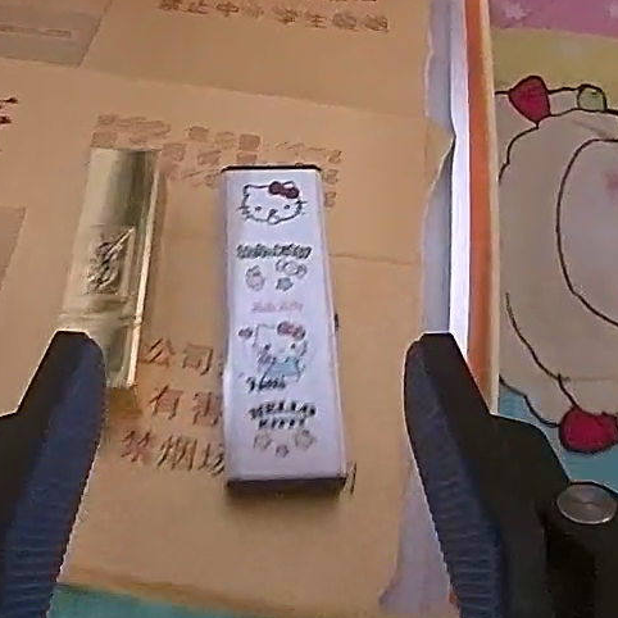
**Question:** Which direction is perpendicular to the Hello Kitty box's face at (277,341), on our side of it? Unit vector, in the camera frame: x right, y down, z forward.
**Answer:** x=0.05, y=-0.43, z=-0.90

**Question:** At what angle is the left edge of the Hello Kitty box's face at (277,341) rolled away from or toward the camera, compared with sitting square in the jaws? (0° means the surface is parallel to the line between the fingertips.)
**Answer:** 0°.

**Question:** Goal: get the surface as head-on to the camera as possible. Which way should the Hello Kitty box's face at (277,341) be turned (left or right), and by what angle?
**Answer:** Turn it 1° left.

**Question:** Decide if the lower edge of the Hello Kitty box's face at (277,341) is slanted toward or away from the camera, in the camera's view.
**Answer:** Toward.

